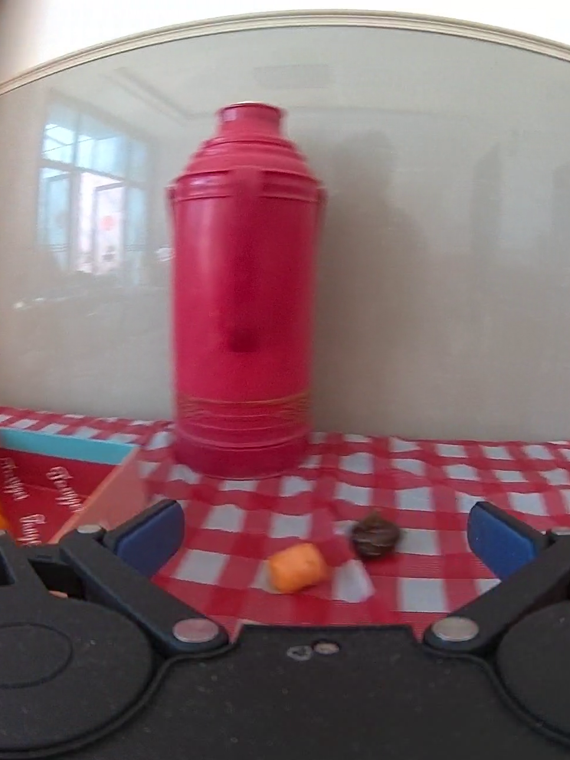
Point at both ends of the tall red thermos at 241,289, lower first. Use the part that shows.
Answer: 244,479 and 248,102
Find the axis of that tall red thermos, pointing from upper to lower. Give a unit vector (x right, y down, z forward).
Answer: x=-0.01, y=0.96, z=0.29
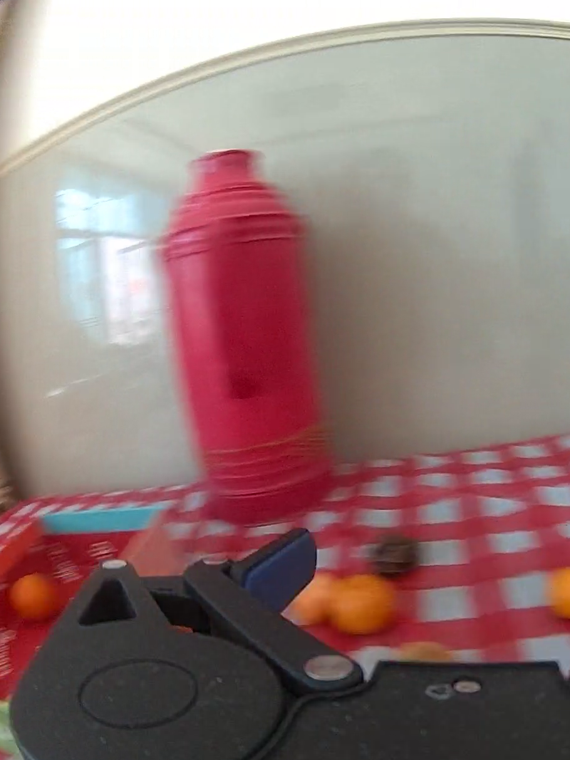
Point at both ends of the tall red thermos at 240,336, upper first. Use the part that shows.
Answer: 222,150 and 283,521
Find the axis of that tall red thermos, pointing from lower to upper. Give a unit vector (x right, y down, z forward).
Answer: x=-0.19, y=-0.97, z=-0.17
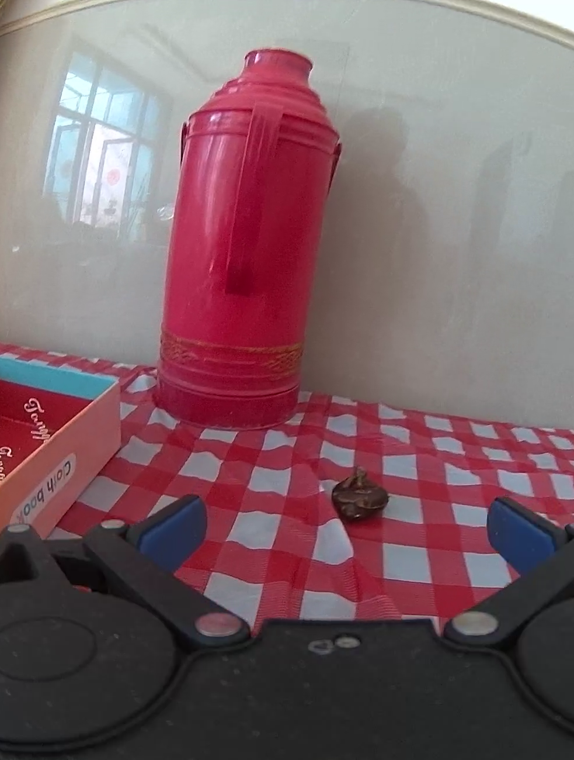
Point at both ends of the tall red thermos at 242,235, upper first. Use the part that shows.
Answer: 280,49 and 222,427
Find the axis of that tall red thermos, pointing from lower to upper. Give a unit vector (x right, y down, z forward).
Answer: x=0.13, y=-0.93, z=-0.35
